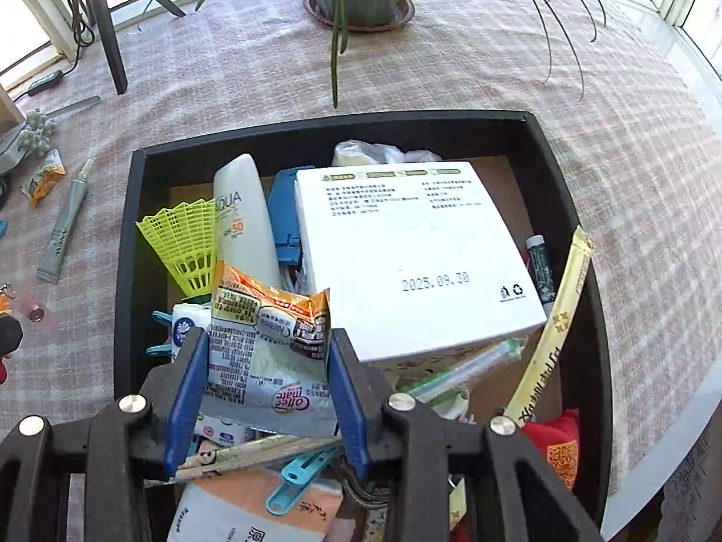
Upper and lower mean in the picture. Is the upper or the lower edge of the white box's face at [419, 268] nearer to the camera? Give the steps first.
Normal (right, down, forward): (0.15, -0.54, -0.83)
Result: The lower edge.
